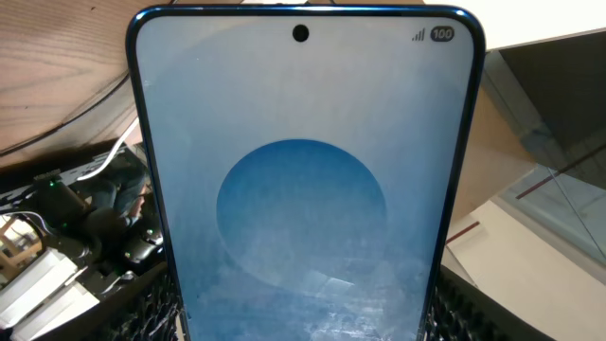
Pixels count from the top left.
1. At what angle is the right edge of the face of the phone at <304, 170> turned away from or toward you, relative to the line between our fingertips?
2° toward.
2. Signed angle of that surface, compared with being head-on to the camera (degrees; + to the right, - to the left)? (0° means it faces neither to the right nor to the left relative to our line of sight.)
-2
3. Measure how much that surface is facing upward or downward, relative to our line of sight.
21° down.
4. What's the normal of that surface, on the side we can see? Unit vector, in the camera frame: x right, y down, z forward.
[-0.04, 0.35, -0.93]
